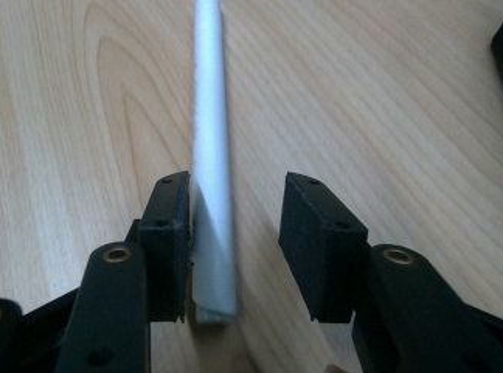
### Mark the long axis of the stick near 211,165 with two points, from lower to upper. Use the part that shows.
216,322 and 206,0

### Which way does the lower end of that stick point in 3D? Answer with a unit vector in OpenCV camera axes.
x=0.08, y=0.89, z=-0.45

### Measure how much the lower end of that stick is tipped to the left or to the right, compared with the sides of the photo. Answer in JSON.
{"direction": "right", "degrees": 2}

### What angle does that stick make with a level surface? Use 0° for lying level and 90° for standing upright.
1°.

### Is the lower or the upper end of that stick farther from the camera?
The upper end.

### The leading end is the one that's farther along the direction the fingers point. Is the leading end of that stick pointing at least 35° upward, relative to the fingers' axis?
Yes.

